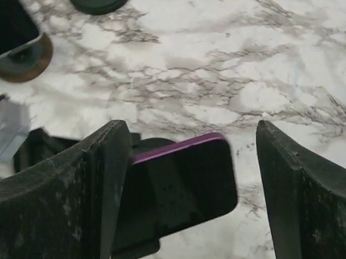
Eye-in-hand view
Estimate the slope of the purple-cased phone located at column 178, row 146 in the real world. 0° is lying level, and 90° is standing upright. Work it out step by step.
Ends: left column 132, row 161; right column 224, row 132
Axis, right to left (right, down, forward): x=-0.96, y=0.28, z=-0.07
Up: x=-0.12, y=-0.23, z=-0.97
Result: 7°.
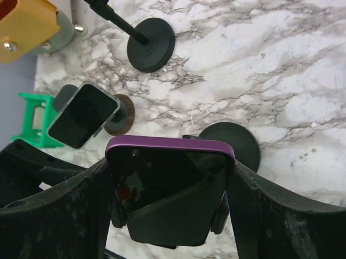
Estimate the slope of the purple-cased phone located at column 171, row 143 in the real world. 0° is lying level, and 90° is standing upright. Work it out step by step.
Ends: right column 235, row 148; left column 106, row 139
Axis, left to right (right, down, forward): x=1.00, y=0.07, z=0.06
Up: x=-0.48, y=-0.08, z=-0.87
Result: 32°.
